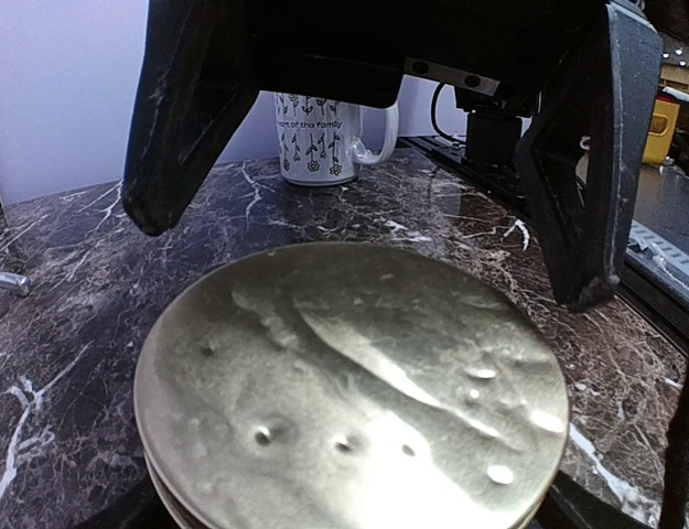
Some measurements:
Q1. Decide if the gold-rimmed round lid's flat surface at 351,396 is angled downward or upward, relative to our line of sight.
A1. Upward.

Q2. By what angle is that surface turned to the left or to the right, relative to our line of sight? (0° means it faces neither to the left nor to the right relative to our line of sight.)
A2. 5° to the right.

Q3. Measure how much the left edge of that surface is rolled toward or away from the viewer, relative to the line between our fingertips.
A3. 4° toward the viewer.

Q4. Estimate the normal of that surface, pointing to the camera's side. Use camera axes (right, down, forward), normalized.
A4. (0.05, -0.83, -0.56)

